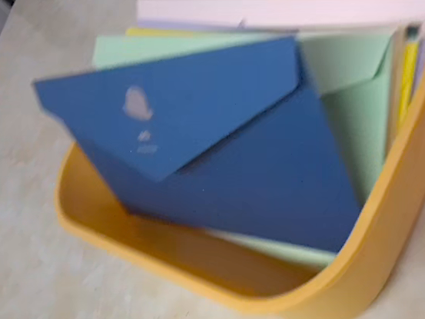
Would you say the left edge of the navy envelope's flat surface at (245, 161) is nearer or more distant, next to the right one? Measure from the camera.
more distant
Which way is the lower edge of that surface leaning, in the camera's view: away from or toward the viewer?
away
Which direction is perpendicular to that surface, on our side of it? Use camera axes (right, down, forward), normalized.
(-0.54, 0.66, -0.52)
